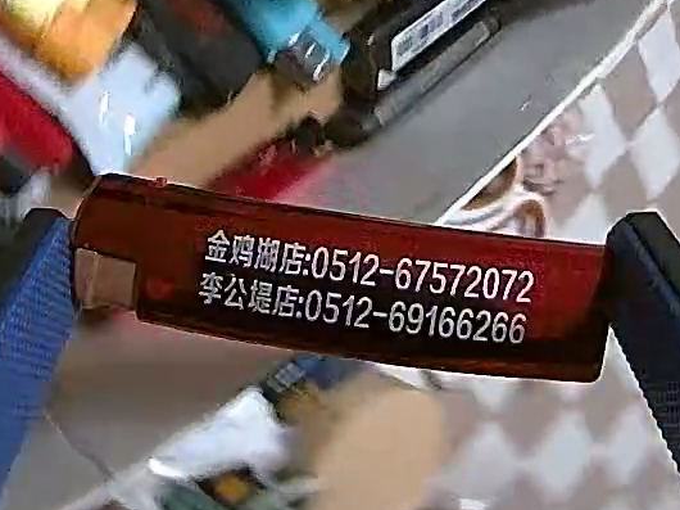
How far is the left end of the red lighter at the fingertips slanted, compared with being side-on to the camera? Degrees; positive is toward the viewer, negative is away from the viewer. 1
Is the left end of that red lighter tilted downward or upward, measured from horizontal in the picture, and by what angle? 11 degrees upward.
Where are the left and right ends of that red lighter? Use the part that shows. 72,225 and 608,326
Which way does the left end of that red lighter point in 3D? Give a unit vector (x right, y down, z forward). (-0.98, -0.19, -0.01)
